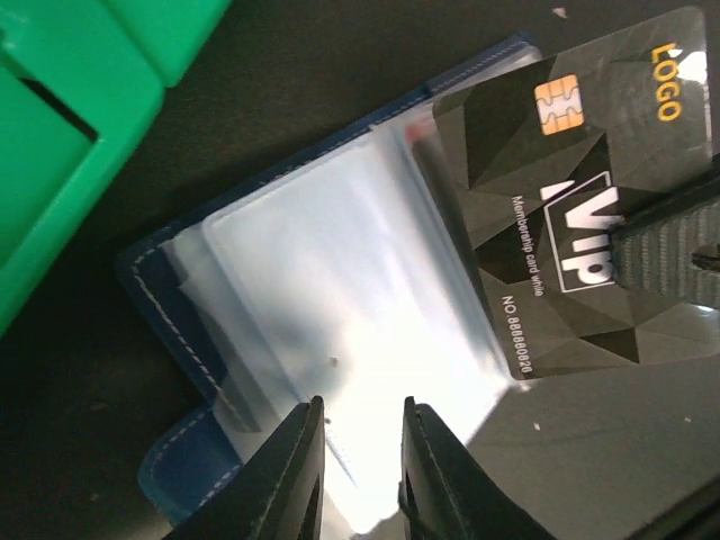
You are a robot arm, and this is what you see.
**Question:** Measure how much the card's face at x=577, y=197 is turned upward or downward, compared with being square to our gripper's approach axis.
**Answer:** 0 deg

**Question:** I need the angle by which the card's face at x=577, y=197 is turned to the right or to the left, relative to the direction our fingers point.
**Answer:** 13 deg left

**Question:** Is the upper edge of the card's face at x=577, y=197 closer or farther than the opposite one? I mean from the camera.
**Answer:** Closer

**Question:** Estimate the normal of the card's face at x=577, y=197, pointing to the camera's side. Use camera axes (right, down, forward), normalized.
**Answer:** x=-0.25, y=0.42, z=-0.88

